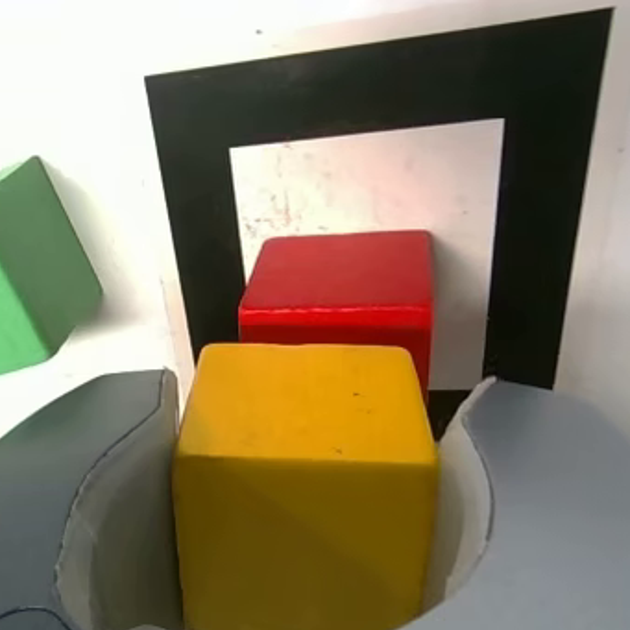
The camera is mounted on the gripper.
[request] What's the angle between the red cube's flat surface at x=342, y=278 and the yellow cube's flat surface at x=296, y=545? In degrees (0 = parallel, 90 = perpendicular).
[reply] 78 degrees
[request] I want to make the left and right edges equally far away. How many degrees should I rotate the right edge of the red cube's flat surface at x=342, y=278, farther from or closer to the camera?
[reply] Turn it farther from the camera by 4 degrees
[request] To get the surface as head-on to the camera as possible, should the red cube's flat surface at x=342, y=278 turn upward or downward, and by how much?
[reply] Turn it down by 65 degrees
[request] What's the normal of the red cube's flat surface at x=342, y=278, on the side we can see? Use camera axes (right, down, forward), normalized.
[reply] x=-0.05, y=-0.88, z=-0.47
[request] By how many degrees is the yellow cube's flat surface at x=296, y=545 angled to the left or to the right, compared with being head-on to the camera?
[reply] Left by 4 degrees
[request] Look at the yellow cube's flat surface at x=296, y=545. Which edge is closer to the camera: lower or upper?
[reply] Upper
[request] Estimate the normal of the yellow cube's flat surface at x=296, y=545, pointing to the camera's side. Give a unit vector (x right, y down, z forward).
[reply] x=-0.03, y=0.29, z=-0.96
